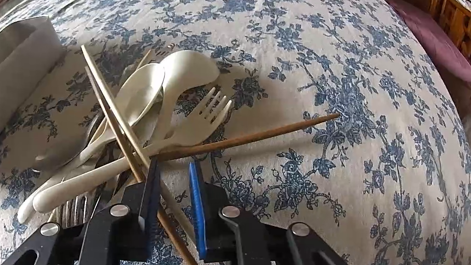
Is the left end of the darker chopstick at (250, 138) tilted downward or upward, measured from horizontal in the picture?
Downward
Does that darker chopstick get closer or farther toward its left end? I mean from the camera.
Closer
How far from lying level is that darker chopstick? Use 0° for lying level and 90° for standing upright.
1°
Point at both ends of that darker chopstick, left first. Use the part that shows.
(157, 157) and (340, 114)
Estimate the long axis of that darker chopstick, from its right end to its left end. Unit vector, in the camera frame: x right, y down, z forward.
(-0.95, 0.20, -0.25)
